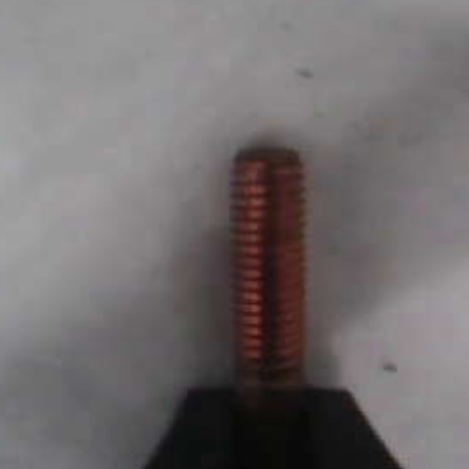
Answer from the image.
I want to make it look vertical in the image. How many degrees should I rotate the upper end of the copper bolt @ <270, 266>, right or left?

0 degrees

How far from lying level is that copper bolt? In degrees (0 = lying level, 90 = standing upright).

10 degrees

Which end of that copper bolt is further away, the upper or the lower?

the lower end

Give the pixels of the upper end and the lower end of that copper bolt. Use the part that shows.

<270, 147> and <271, 387>

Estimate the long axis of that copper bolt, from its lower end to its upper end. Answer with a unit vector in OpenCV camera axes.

x=-0.01, y=-0.99, z=-0.15

